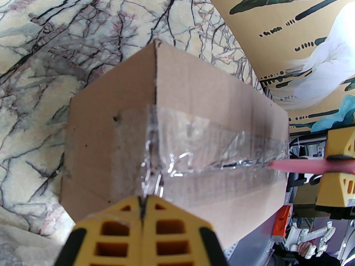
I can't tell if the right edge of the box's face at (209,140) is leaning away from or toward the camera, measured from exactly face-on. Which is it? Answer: Away
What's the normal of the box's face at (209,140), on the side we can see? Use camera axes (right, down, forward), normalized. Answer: (0.67, -0.01, -0.75)
